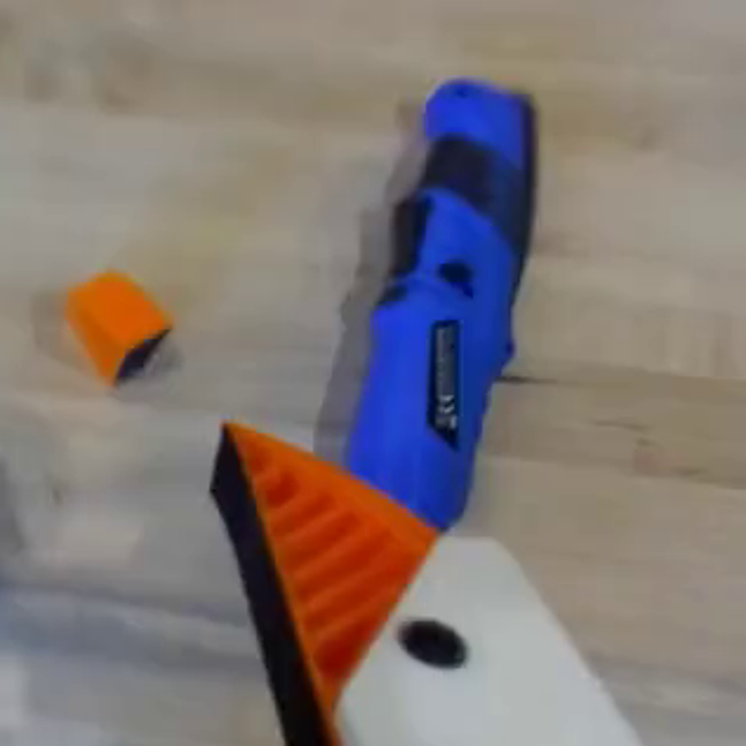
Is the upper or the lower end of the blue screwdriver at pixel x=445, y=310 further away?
The upper end.
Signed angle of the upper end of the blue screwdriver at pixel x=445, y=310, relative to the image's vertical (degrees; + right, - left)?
15
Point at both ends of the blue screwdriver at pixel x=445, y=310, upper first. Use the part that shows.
x=506, y=82 and x=389, y=516
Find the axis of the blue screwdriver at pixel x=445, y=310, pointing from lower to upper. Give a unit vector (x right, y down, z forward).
[0.23, -0.92, 0.30]
